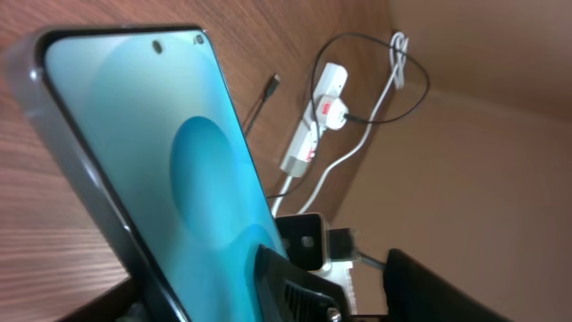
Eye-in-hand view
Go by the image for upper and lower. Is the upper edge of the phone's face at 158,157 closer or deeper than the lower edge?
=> Deeper.
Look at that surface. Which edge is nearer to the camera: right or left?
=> Left.
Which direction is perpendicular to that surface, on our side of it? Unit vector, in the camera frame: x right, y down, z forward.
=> x=0.92, y=-0.15, z=-0.35
